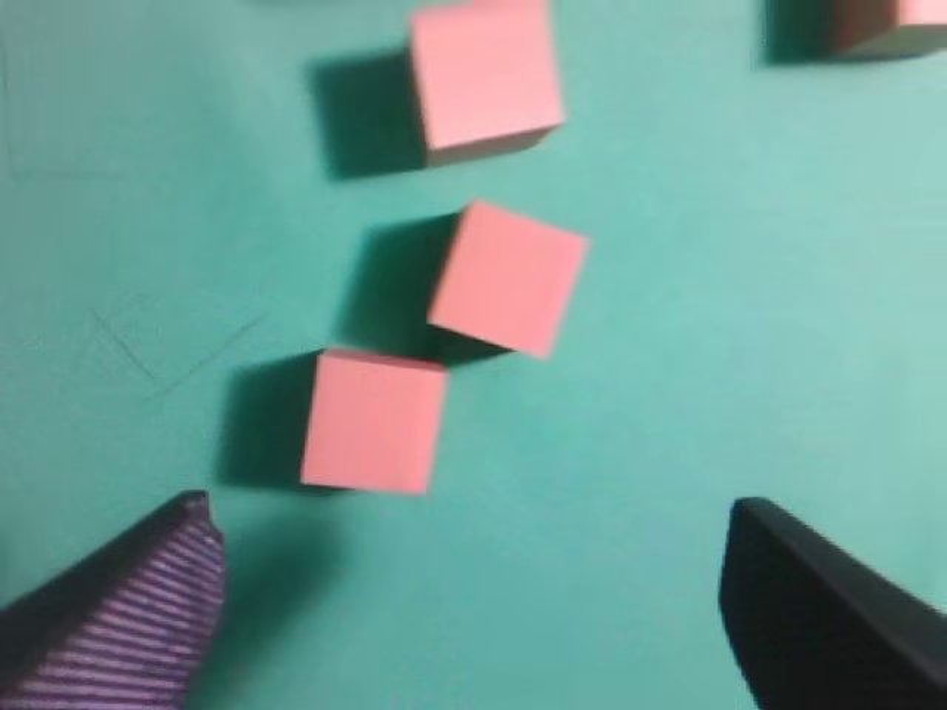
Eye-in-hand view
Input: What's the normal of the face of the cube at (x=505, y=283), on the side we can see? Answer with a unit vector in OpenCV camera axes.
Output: [0.09, 0.14, -0.99]
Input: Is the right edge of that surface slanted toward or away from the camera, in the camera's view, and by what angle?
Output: away from the camera by 7°
